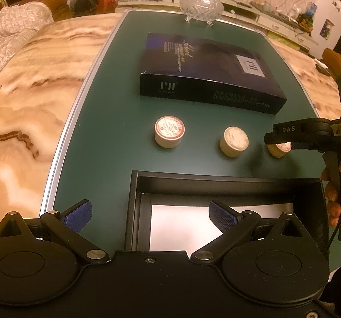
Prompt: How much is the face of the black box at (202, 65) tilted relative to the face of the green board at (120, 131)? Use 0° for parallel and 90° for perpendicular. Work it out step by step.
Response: Normal (right, down, forward): (0.13, -0.44, -0.89)
Other normal: (0.13, -0.44, -0.89)
Result: 0°

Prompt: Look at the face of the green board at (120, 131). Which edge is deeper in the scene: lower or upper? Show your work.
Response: Normal (right, down, forward): (0.13, -0.44, -0.89)
Result: the upper edge

